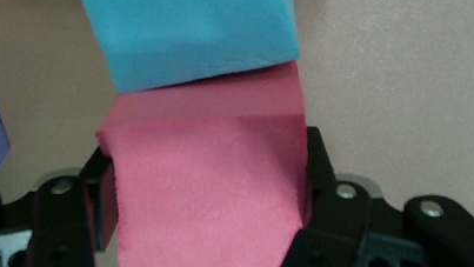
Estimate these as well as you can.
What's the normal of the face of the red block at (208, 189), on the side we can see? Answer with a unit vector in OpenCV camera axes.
[-0.05, 0.46, -0.88]
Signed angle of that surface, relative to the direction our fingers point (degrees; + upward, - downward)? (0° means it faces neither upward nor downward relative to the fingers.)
-5
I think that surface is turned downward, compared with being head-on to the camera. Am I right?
yes
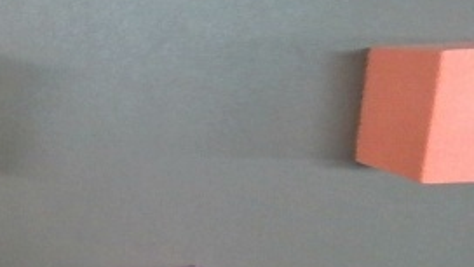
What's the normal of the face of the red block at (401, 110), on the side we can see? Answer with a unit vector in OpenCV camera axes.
[-0.94, 0.03, -0.34]
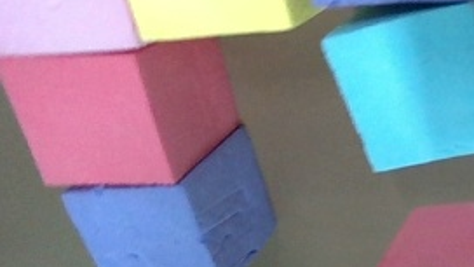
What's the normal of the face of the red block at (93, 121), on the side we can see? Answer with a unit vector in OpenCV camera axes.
[-0.46, 0.42, -0.78]
